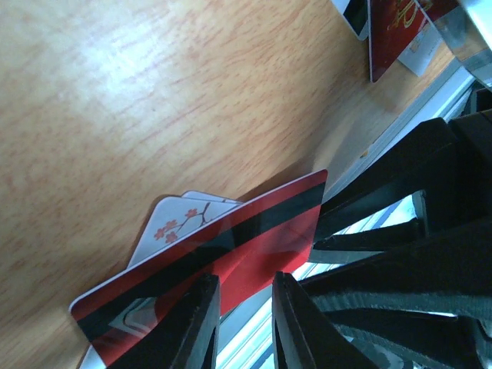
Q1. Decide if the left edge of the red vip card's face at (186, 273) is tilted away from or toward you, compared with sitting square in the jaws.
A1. Toward me

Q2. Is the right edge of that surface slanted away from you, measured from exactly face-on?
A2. Yep

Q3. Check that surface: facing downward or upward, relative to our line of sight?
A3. Downward

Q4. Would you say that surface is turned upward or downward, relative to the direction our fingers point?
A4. Downward

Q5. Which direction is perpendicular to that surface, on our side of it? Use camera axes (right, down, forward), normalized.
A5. (0.65, 0.46, -0.60)

